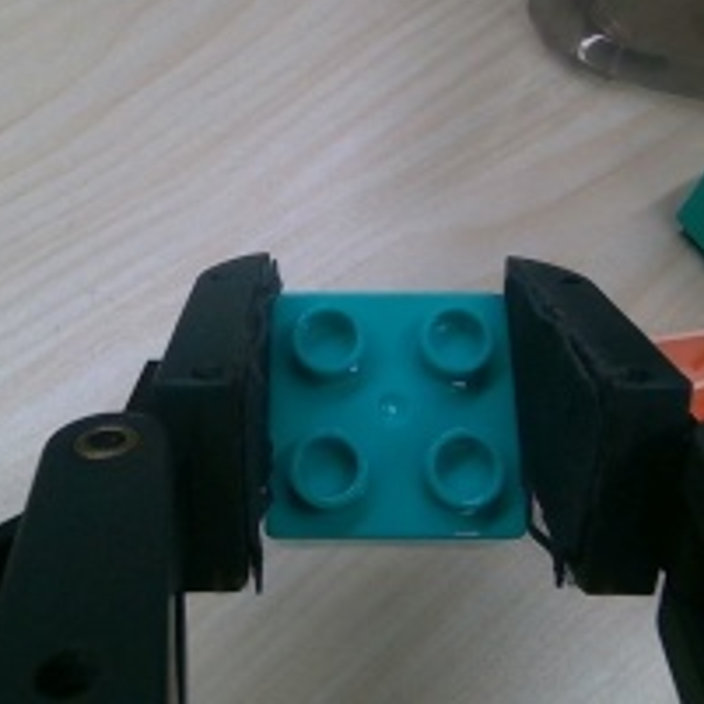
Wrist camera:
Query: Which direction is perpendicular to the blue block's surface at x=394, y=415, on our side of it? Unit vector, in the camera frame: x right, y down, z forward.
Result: (0.08, -0.32, -0.94)
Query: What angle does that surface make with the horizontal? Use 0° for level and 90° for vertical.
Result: 6°
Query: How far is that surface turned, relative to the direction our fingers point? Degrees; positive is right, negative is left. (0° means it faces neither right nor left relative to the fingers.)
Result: 4
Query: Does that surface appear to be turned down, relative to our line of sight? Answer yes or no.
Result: no
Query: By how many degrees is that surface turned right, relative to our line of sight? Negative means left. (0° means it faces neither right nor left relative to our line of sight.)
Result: 8
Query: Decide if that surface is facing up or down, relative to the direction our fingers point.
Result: up
